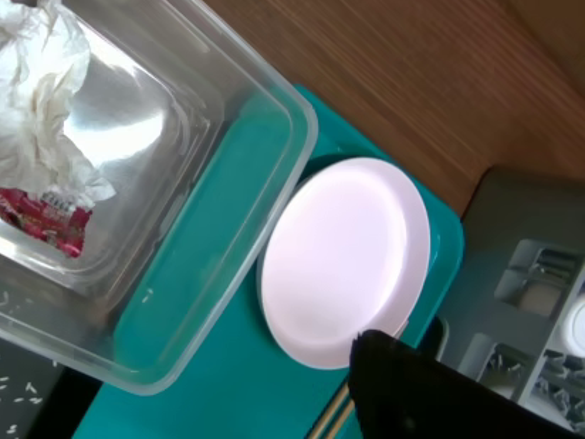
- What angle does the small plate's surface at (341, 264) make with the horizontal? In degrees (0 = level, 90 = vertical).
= 1°
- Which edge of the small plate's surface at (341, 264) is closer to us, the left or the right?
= Left
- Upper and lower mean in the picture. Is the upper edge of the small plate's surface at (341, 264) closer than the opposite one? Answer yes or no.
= Yes
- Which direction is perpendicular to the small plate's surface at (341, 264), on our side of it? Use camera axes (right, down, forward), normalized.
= [0.62, 0.22, -0.76]
